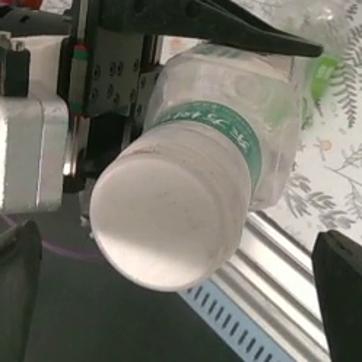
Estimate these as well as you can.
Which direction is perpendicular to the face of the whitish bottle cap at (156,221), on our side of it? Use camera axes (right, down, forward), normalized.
x=-0.25, y=0.24, z=-0.94
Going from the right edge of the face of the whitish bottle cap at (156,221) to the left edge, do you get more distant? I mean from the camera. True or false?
true
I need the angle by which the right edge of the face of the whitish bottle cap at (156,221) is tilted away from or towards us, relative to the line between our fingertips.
towards by 14°
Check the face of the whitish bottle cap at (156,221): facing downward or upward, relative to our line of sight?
down
